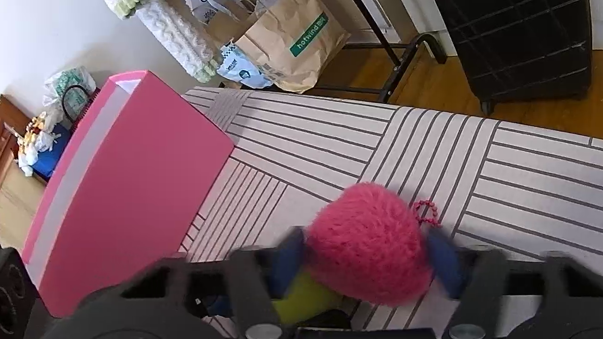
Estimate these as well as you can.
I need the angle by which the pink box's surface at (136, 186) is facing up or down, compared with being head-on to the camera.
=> down by 14 degrees
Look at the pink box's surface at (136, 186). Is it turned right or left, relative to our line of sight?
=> right
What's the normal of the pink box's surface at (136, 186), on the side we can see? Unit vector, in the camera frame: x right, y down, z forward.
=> (0.67, 0.19, -0.72)
